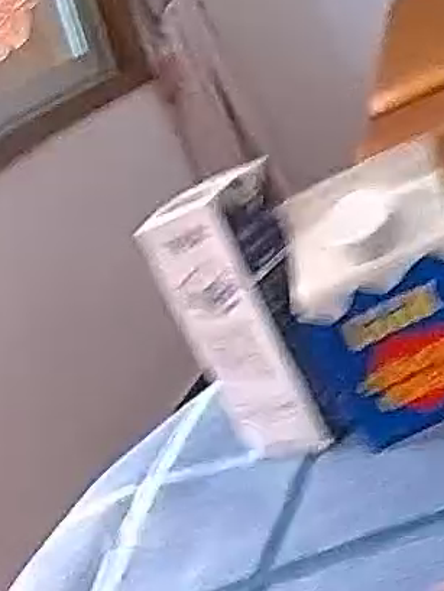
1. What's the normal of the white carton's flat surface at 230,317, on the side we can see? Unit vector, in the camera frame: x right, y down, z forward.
(-0.59, 0.49, -0.64)
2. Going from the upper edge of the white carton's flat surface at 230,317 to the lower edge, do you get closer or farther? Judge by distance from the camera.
farther
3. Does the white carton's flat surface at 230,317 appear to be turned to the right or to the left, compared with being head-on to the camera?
to the left
